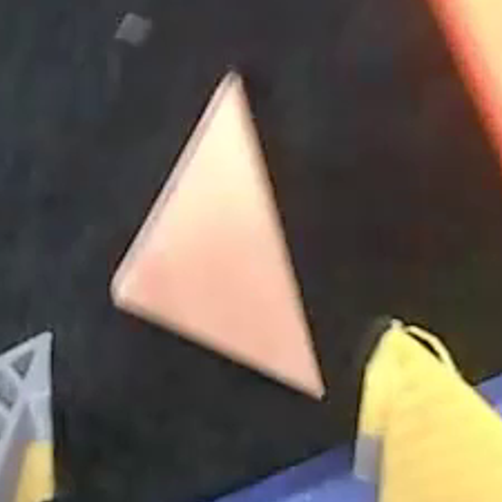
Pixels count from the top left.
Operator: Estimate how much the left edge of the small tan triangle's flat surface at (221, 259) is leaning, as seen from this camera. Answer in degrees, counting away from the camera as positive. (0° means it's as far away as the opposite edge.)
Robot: -9
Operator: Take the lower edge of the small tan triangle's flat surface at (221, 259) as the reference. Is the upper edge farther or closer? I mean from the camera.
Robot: Closer
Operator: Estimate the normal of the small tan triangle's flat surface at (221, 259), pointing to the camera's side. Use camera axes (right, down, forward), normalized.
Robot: x=0.18, y=0.24, z=-0.95
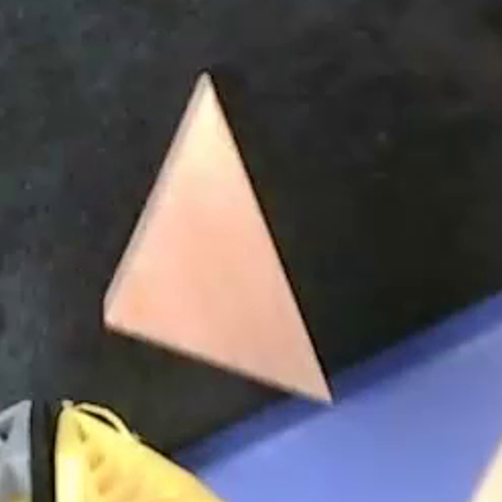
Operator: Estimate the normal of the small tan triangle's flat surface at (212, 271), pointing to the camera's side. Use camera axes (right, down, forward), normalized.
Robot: x=0.16, y=0.36, z=-0.92
